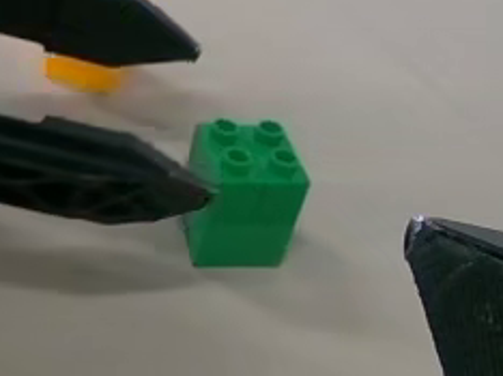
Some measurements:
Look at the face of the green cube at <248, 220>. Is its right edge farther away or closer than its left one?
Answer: farther away
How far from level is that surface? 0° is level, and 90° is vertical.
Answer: 89°
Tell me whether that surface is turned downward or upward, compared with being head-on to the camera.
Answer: down
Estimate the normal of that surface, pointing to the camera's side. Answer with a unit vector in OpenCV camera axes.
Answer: (0.33, 0.63, -0.71)
